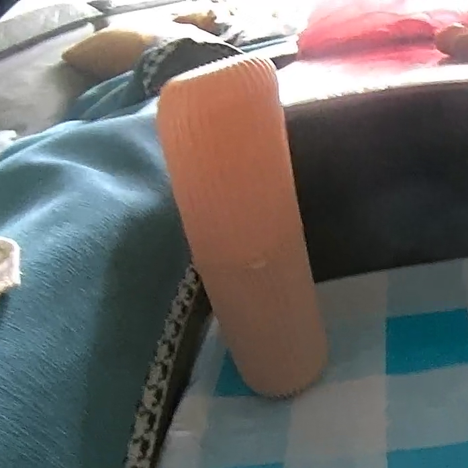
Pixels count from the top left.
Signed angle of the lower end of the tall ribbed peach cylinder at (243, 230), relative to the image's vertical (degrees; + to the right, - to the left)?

16

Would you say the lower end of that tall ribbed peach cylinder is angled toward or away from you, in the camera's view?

Away.

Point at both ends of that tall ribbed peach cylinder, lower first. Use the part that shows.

(300, 393) and (206, 65)

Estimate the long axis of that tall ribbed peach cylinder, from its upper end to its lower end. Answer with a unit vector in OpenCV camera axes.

[0.32, 0.87, 0.38]

